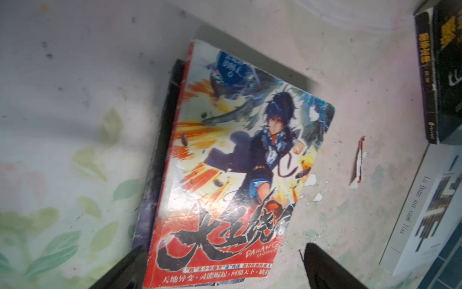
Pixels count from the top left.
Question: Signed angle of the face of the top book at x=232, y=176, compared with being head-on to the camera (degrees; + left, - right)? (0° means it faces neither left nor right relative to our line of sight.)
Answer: -22

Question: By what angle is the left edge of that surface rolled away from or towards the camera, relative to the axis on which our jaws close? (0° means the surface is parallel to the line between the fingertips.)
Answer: 17° towards the camera

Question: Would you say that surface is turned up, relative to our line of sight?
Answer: No

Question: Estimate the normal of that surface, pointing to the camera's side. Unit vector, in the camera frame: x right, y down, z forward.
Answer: x=0.33, y=0.23, z=-0.91

